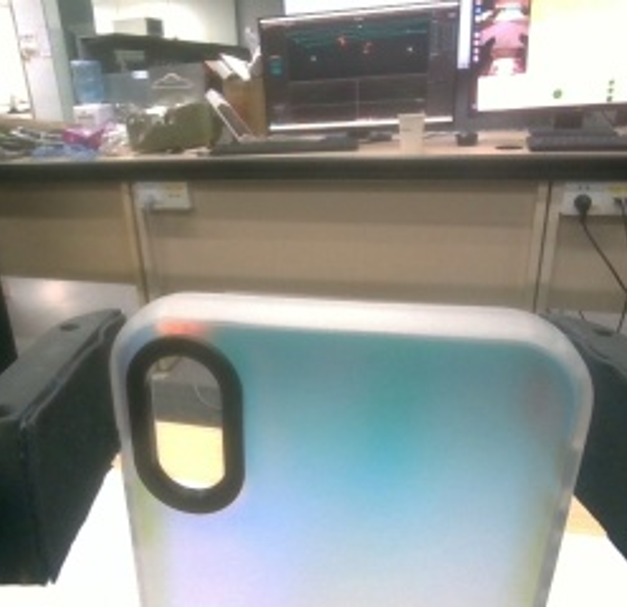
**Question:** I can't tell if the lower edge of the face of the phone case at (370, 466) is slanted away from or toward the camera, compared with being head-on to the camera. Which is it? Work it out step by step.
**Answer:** Normal (right, down, forward): (0.03, 0.27, -0.96)
Result: Away from the camera.

